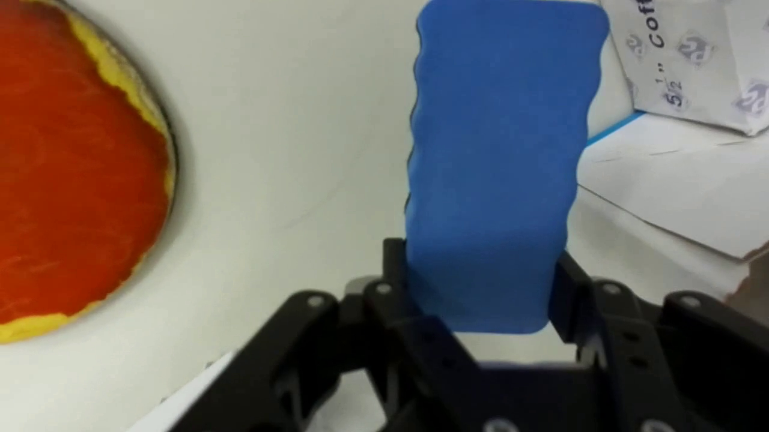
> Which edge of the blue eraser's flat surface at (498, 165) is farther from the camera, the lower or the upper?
the lower edge
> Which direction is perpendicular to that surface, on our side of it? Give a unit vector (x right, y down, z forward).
x=-0.03, y=0.33, z=-0.94
